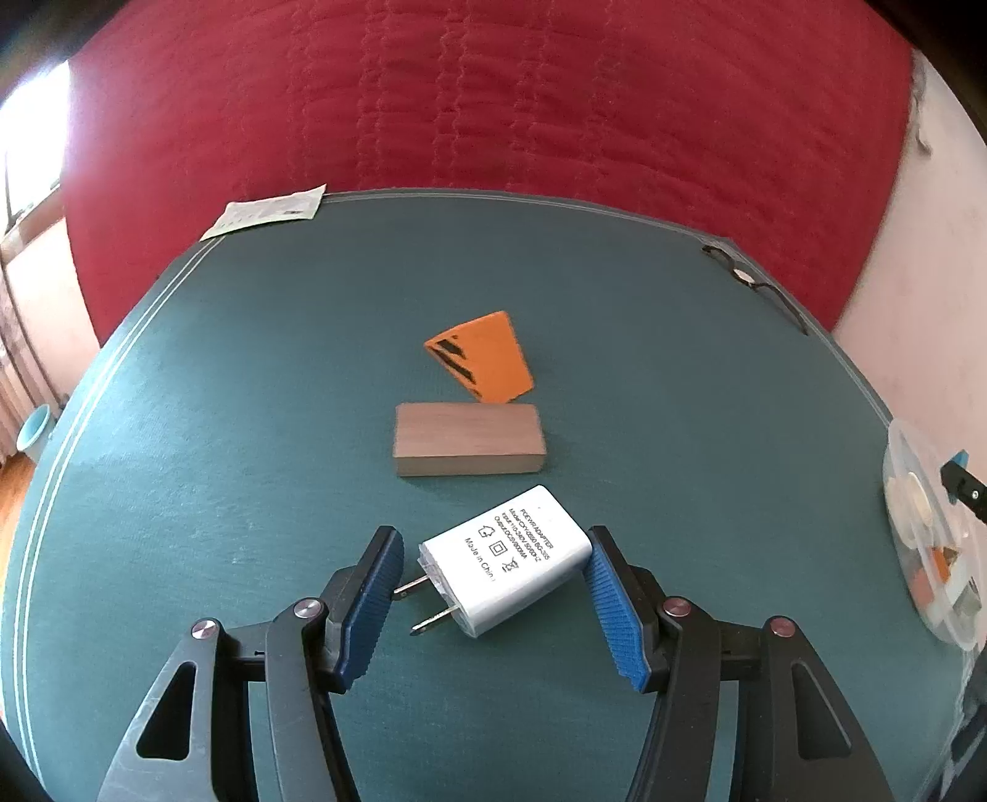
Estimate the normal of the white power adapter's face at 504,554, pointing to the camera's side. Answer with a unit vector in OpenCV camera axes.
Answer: [0.06, -0.72, -0.69]
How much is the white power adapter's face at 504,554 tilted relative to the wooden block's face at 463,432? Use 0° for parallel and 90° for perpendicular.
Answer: 5 degrees
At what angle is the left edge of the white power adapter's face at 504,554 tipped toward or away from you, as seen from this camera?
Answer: toward by 6 degrees
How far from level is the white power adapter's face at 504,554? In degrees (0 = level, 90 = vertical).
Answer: 4 degrees
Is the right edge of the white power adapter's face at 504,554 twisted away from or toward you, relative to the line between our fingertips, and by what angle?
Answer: away by 3 degrees
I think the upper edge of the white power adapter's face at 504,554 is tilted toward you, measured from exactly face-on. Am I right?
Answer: no
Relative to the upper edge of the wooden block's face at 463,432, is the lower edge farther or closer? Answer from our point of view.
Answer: closer
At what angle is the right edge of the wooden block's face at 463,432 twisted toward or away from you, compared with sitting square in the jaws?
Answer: away by 7 degrees
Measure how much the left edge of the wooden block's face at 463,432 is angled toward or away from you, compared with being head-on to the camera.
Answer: toward by 5 degrees
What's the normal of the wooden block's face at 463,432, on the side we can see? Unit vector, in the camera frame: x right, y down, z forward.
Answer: [0.13, -0.68, -0.72]
